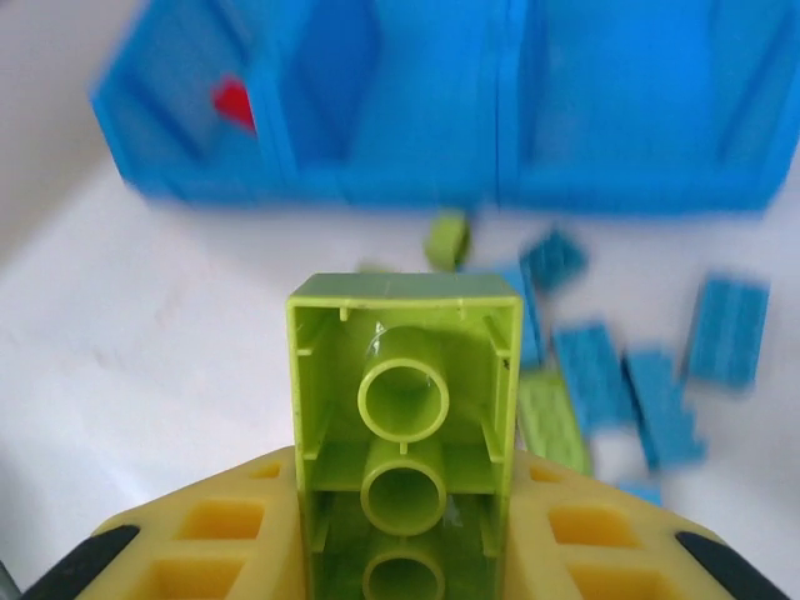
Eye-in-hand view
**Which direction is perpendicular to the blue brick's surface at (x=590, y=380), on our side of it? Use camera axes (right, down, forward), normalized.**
(-0.23, -0.43, -0.87)

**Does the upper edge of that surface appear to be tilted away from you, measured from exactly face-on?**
Yep.

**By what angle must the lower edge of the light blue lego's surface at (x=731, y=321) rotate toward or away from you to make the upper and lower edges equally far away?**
Turn it 24 deg away from me.

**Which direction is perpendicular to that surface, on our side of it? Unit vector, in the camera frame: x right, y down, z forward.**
(-0.28, -0.43, -0.86)

